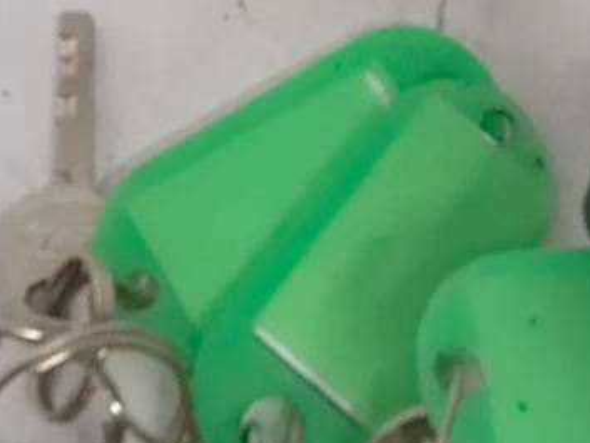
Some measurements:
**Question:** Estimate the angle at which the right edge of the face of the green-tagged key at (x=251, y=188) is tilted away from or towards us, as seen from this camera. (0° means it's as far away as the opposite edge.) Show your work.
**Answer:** Normal (right, down, forward): x=-0.03, y=-0.35, z=-0.94
Result: Towards by 4 degrees

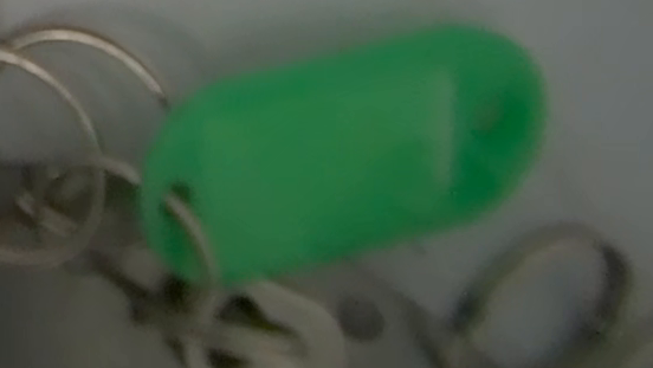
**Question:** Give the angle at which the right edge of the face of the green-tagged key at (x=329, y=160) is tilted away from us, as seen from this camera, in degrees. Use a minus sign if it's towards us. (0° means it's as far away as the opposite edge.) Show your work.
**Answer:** Normal (right, down, forward): x=0.61, y=0.31, z=-0.73
Result: 40

